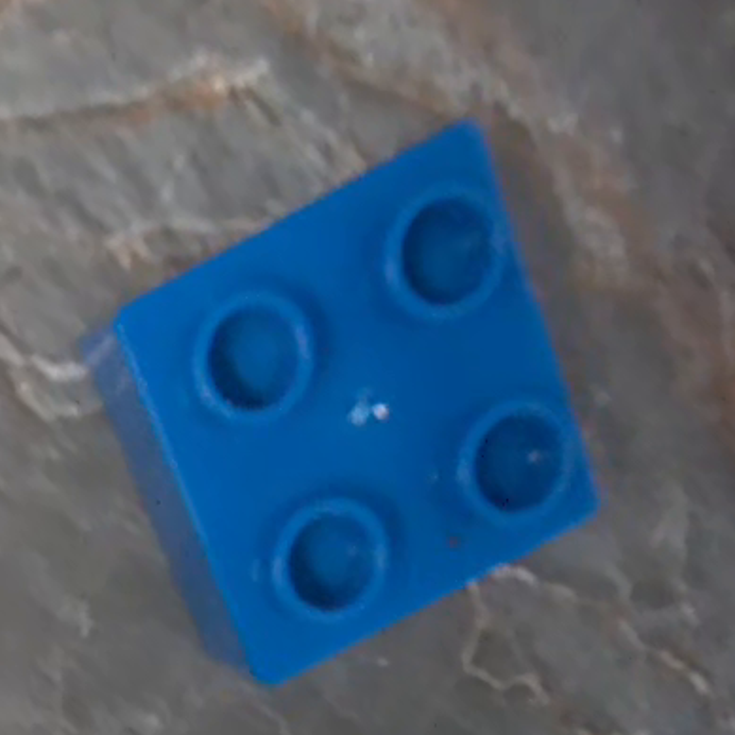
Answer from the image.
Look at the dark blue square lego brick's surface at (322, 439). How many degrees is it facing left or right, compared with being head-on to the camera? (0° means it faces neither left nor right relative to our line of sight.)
19 deg right
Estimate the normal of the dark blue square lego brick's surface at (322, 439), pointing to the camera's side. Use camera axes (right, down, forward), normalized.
x=0.35, y=-0.04, z=-0.93
